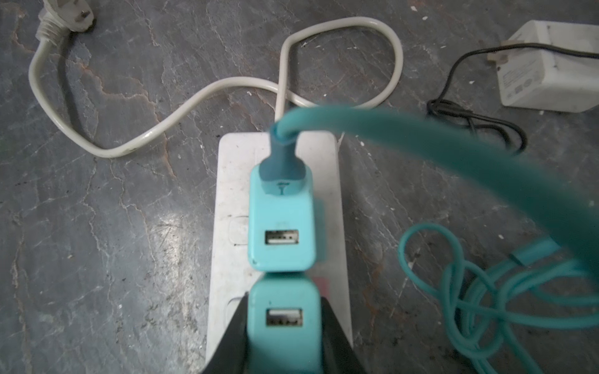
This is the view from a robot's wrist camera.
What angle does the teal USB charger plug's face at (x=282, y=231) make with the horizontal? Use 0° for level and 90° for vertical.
2°
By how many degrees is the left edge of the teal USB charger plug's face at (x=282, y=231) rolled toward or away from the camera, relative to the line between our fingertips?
away from the camera by 2°
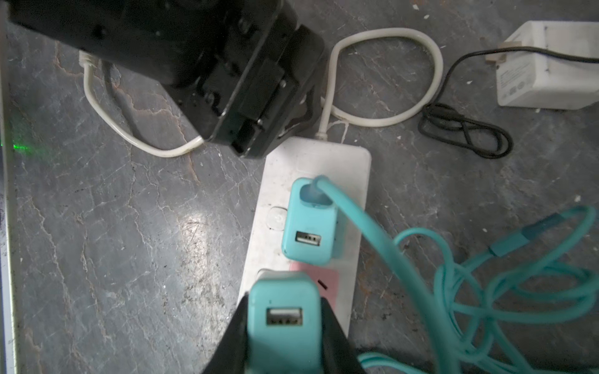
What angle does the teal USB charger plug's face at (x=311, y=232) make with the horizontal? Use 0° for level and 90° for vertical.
5°
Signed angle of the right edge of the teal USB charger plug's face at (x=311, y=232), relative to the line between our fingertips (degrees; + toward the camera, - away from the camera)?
6
